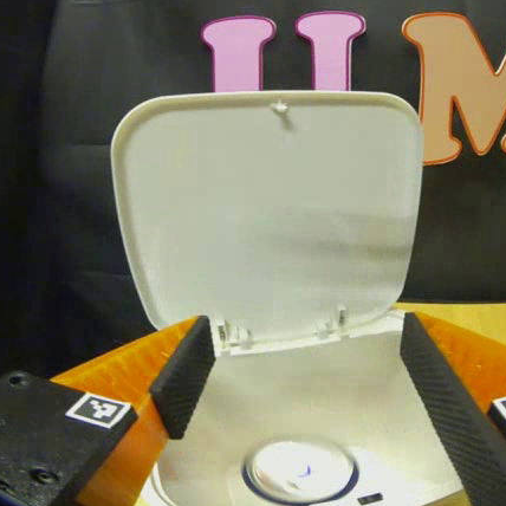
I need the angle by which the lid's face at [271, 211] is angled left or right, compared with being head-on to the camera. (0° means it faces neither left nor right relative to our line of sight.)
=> 9° right.
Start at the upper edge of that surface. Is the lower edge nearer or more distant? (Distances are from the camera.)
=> More distant.
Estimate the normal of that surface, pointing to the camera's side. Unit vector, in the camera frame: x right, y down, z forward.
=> [0.09, 0.54, -0.84]
